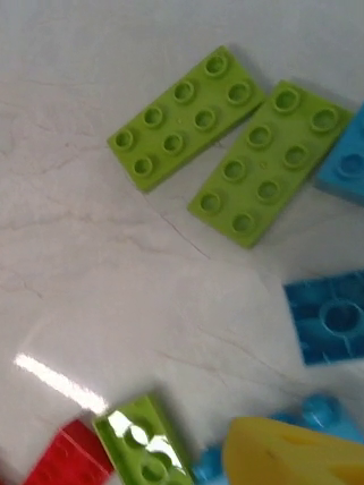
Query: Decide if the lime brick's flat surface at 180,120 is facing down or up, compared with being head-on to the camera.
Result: up
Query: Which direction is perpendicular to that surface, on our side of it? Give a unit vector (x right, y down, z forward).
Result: [-0.18, -0.09, -0.98]
